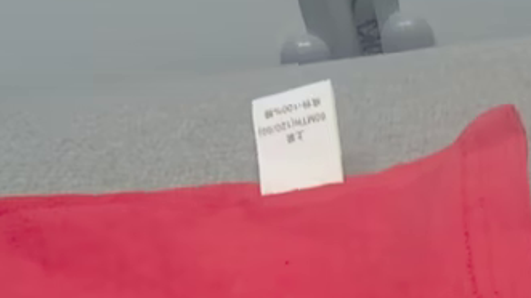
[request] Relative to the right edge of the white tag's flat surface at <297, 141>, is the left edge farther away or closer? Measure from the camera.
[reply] Farther away.
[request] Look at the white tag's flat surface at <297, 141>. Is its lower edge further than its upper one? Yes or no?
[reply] No.
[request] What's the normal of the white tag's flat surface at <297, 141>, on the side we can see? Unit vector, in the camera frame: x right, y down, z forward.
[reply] (-0.34, -0.37, -0.87)
